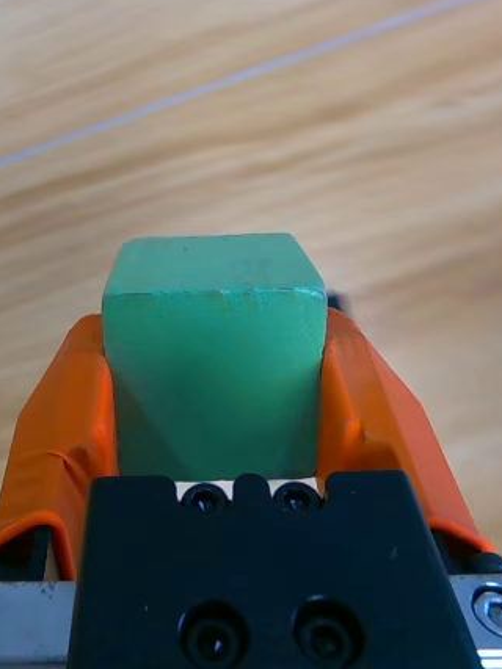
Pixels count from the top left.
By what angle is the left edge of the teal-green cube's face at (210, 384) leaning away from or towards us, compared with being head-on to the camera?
2 deg towards us
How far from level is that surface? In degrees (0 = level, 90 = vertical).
19 deg
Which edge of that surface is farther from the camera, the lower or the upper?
the lower edge
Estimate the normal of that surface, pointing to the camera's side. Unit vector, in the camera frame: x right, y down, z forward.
(0.09, 0.40, -0.91)
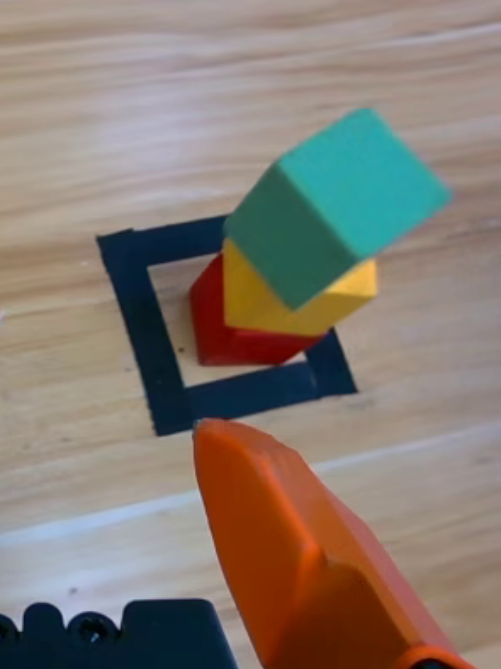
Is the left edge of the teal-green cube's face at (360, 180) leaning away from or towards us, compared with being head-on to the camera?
towards us
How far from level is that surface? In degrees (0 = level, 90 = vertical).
5 deg
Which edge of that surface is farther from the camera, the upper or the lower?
the upper edge
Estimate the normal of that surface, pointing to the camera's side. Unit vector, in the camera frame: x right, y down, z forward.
(0.37, -0.32, -0.87)
